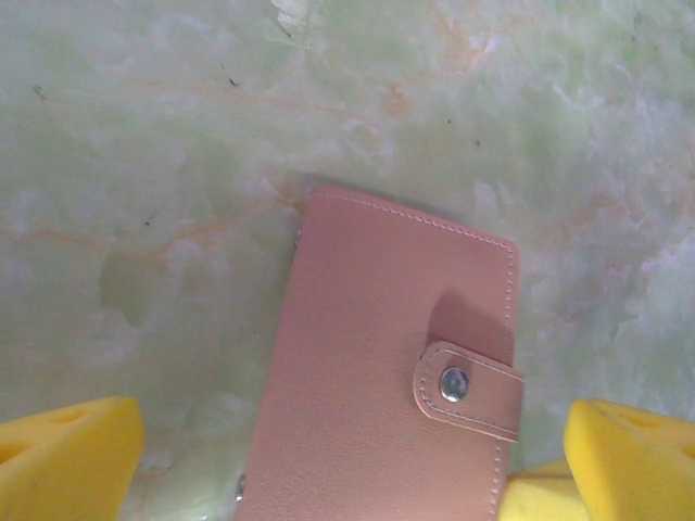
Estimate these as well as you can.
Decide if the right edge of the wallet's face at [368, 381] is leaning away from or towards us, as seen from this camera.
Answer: Away
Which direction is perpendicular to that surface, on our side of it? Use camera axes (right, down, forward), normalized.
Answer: (0.24, -0.21, -0.95)
